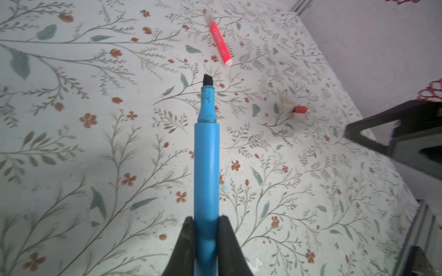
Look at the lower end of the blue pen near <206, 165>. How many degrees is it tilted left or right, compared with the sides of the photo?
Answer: left by 1 deg
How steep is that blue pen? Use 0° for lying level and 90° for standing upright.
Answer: 20 deg
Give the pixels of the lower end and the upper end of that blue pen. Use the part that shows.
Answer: <204, 275> and <207, 74>
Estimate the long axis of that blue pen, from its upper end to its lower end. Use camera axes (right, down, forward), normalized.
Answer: x=-0.01, y=1.00, z=-0.04
